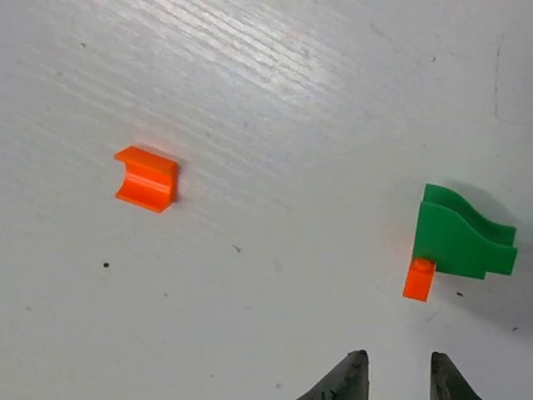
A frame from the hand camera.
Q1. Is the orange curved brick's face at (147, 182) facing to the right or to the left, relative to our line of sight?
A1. left

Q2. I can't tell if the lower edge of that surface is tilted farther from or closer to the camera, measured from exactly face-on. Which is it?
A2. farther

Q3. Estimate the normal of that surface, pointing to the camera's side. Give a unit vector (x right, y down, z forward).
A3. x=-0.26, y=0.27, z=-0.93

